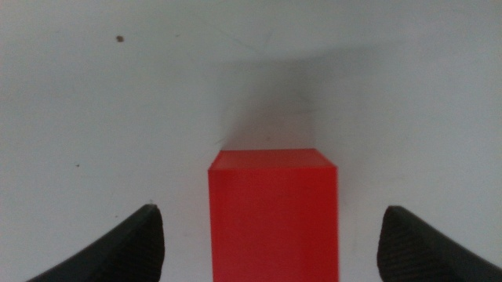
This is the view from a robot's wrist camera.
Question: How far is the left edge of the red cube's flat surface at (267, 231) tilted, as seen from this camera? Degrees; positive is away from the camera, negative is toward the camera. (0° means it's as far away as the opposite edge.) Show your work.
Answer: Normal (right, down, forward): [0.01, 0.03, -1.00]
Result: -3

